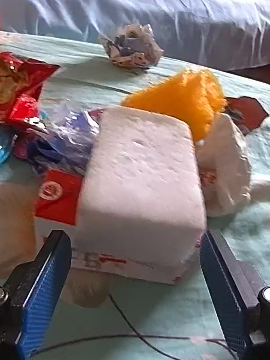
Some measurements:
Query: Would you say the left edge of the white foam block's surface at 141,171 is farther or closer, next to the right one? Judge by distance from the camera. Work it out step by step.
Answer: Normal (right, down, forward): x=0.18, y=-0.64, z=-0.75
Result: closer
